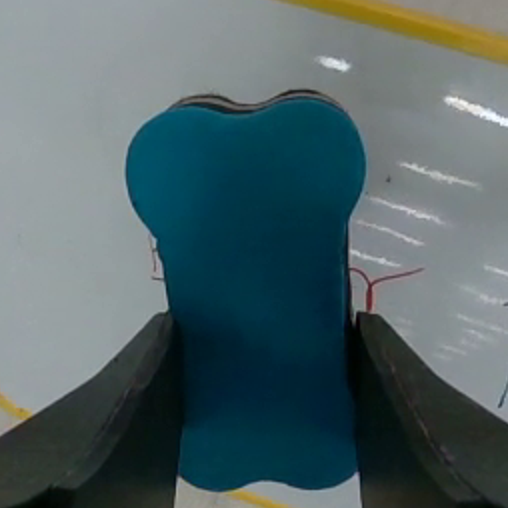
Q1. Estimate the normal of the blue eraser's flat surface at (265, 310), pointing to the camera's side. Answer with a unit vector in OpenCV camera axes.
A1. (-0.05, 0.35, -0.94)

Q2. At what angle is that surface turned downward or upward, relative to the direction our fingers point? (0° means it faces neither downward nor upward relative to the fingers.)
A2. 31 degrees up

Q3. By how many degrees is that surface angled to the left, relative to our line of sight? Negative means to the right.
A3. 2

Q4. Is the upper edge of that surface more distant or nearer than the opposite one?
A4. nearer

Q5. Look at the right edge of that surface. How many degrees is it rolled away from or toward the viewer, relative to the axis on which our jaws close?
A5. 1 degree toward

